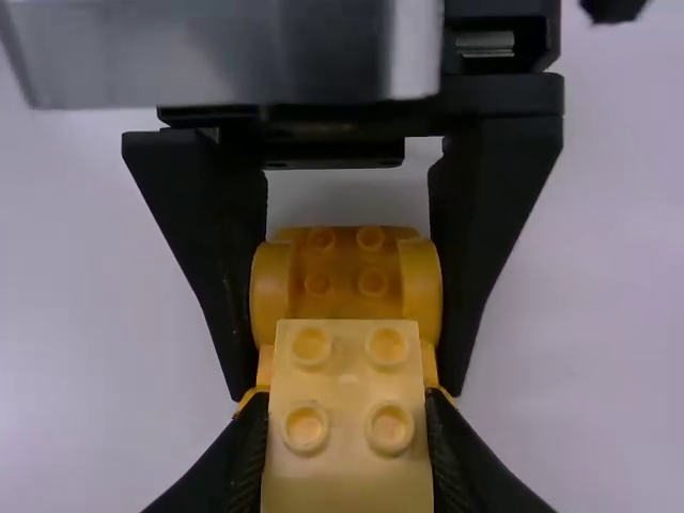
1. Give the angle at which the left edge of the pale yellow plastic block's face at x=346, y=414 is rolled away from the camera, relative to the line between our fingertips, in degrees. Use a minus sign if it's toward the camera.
-1
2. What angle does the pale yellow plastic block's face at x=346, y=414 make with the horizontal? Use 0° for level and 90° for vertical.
2 degrees
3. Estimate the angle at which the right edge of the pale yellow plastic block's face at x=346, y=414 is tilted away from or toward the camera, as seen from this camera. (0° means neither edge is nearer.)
0 degrees
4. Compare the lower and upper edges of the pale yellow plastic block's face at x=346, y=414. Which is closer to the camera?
lower
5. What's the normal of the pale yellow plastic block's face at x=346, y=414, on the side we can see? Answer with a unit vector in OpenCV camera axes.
[0.00, -0.55, -0.83]
